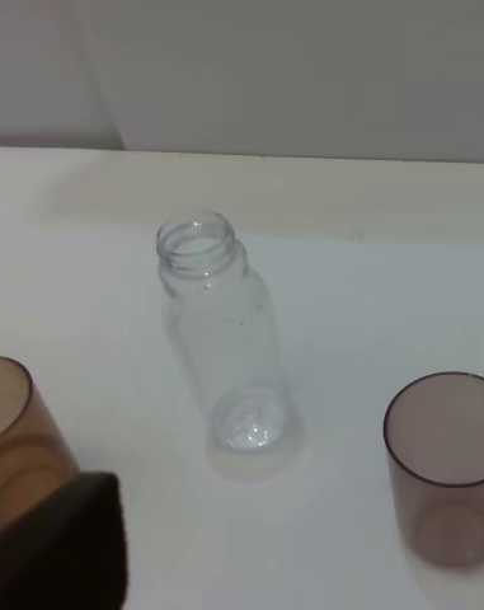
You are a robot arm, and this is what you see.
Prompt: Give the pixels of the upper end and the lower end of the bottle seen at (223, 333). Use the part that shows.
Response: (189, 213) and (256, 451)

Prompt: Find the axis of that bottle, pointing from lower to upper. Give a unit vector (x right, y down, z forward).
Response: [-0.18, -0.73, -0.66]

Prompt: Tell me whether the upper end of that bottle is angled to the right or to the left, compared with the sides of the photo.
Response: To the left.

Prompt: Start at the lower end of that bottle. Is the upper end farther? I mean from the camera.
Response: Nope.

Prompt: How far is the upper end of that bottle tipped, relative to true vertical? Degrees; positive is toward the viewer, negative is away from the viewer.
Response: -2

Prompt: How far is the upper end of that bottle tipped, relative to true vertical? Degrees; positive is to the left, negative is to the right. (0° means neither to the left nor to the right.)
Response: -1

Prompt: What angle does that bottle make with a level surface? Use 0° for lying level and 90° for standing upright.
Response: 88 degrees.

